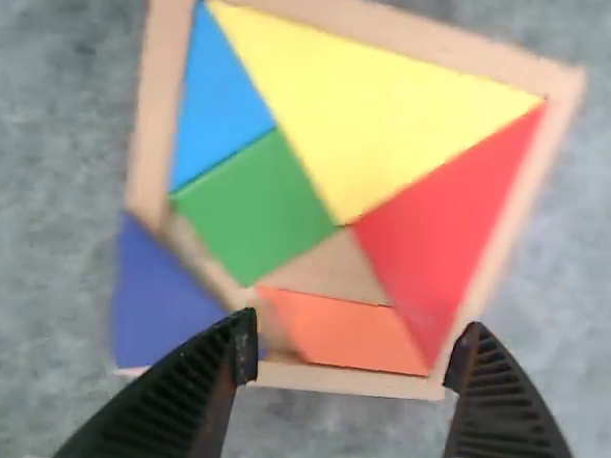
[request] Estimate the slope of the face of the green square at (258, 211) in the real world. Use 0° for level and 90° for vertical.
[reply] 3°
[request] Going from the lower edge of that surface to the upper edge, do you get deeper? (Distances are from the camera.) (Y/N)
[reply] N
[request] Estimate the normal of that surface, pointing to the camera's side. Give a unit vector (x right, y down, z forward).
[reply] (0.26, 0.33, -0.91)
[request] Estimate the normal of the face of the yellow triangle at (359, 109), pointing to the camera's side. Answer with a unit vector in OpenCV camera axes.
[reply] (0.25, 0.34, -0.91)
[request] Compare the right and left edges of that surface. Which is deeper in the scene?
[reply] Right
